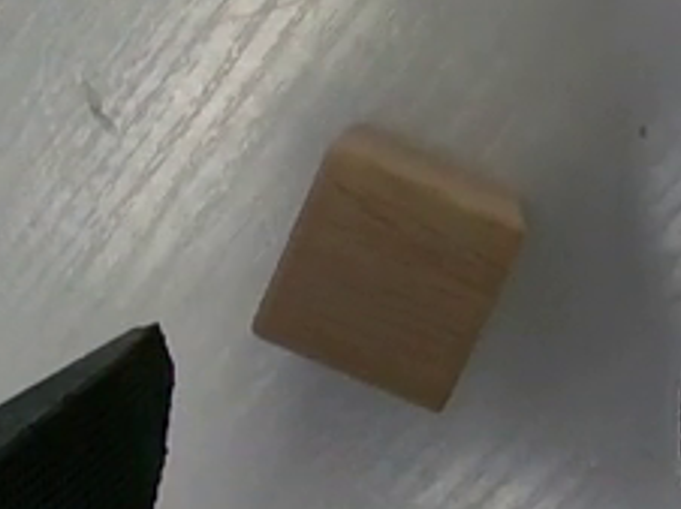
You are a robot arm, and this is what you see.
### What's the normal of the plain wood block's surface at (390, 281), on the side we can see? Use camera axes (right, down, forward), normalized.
x=-0.12, y=0.20, z=-0.97

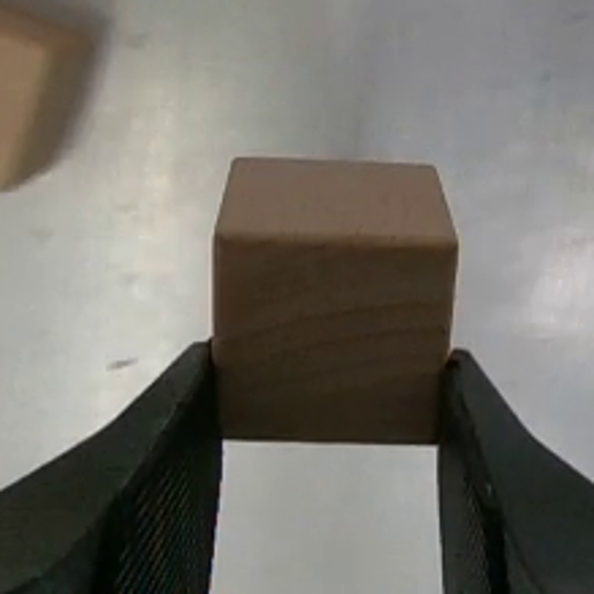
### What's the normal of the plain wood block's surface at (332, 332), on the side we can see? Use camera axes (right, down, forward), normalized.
x=-0.05, y=0.38, z=-0.92

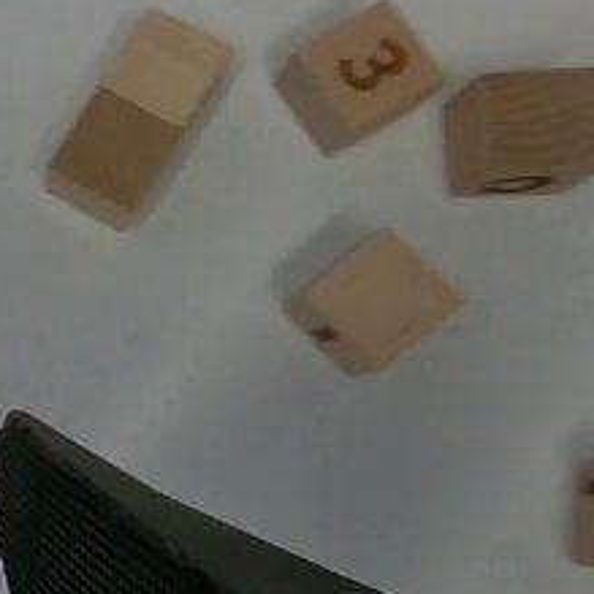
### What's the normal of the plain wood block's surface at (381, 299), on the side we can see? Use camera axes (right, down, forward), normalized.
x=0.21, y=-0.15, z=-0.97

